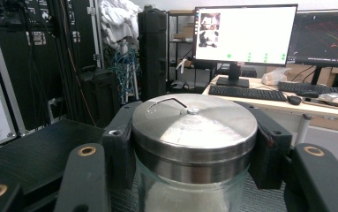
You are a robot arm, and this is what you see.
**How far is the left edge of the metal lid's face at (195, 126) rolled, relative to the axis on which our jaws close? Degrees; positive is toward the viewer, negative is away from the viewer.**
1

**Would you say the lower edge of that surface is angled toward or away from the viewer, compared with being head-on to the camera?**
toward

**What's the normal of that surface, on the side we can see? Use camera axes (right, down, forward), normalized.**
x=0.02, y=-0.89, z=-0.45

